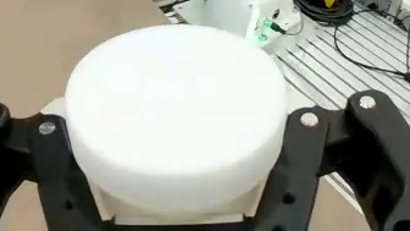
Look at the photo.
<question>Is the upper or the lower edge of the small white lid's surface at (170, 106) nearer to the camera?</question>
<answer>Lower</answer>
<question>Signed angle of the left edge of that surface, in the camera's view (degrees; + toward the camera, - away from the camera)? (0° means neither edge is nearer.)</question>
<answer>-5</answer>
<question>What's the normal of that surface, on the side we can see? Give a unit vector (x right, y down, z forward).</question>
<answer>x=-0.01, y=-0.70, z=-0.71</answer>
